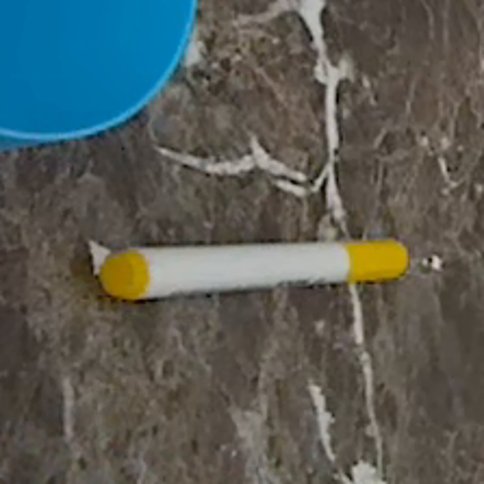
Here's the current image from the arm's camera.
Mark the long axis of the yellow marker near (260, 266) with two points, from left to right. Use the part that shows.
(100, 274) and (409, 260)
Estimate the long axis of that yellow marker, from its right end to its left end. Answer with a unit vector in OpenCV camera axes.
(-0.67, 0.01, -0.74)
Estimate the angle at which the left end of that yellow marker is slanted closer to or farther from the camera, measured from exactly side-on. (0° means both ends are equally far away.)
closer by 49°
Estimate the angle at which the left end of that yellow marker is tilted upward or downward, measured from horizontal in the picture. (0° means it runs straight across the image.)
down by 3°
